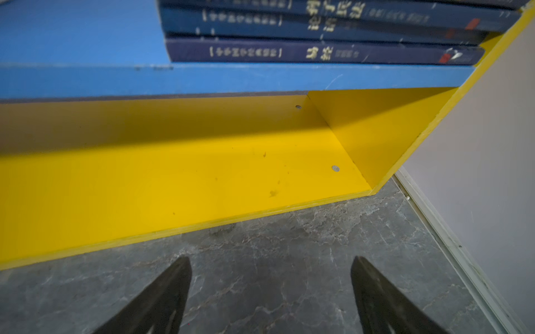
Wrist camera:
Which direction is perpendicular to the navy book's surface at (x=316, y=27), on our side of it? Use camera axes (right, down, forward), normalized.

(0.29, 0.74, -0.60)

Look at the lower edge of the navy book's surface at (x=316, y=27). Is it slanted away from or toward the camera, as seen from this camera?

Away

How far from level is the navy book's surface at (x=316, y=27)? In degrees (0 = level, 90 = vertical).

86°

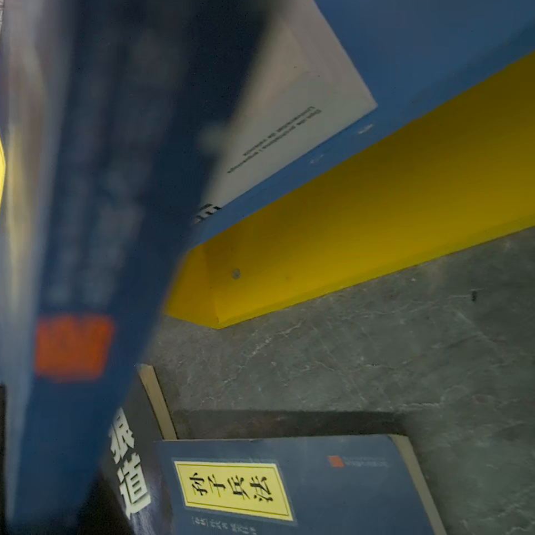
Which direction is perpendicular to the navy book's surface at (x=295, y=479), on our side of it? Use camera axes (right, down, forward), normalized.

(-0.49, -0.09, -0.87)

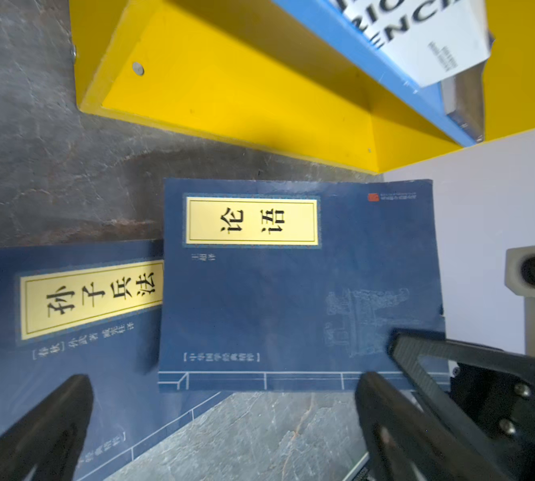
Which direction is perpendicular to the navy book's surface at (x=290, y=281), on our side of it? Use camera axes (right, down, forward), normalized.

(0.22, -0.14, -0.97)

